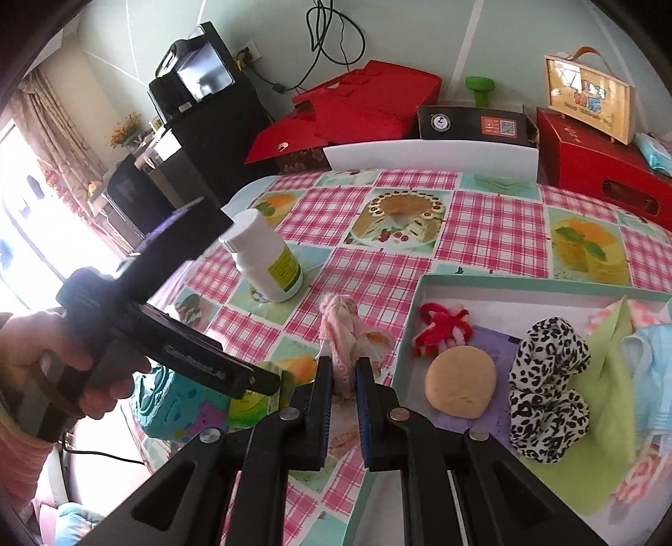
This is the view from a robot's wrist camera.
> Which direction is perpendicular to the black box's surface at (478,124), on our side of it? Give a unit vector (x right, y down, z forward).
x=-0.45, y=0.51, z=-0.73
